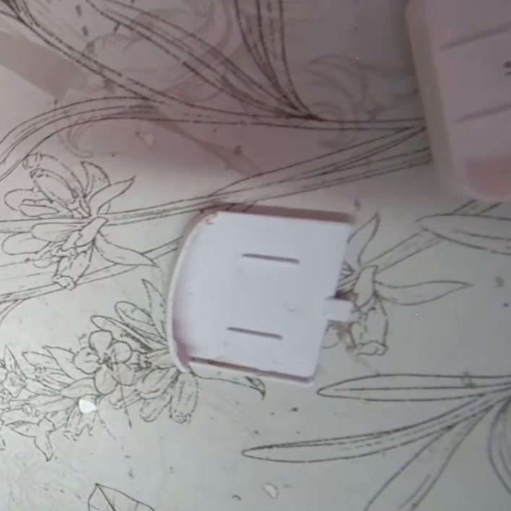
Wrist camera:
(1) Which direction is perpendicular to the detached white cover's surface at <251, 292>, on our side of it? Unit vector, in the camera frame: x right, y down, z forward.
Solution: [0.24, 0.24, -0.94]
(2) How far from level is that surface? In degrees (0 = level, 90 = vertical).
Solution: 0°
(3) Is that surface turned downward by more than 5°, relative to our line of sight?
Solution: yes
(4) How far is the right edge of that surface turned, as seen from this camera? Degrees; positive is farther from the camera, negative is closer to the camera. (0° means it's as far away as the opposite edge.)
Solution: 14
